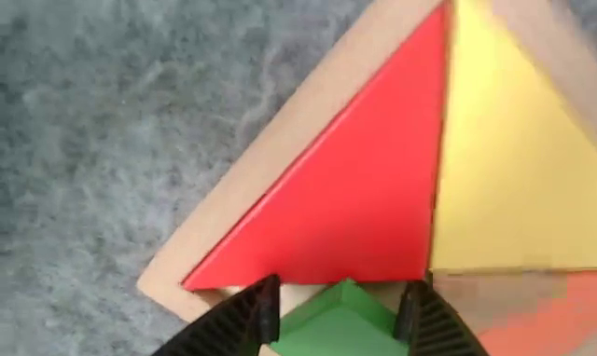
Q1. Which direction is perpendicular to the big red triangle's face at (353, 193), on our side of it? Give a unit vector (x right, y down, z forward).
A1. (-0.03, 0.40, -0.92)

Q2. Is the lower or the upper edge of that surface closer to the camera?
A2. upper

